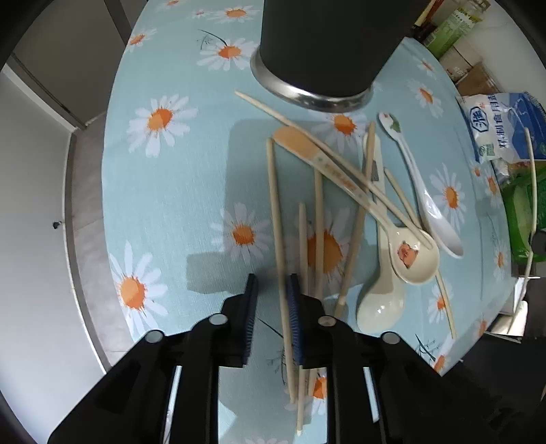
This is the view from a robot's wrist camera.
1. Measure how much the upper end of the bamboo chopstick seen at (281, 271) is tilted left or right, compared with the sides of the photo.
5° left.
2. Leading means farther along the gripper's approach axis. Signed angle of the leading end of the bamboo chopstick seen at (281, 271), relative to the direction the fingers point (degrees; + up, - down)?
69
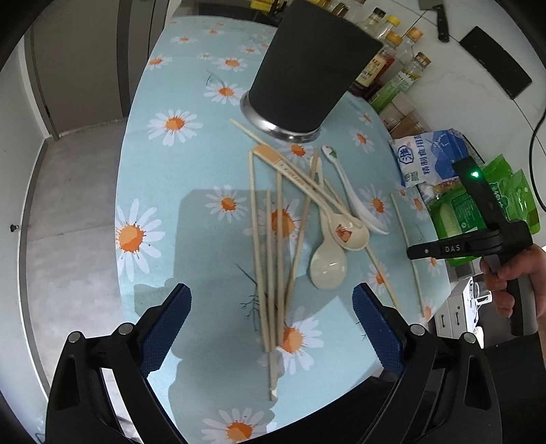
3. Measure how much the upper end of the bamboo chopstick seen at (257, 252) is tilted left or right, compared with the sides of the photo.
5° left.
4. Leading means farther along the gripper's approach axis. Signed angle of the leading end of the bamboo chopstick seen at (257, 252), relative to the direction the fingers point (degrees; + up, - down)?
54
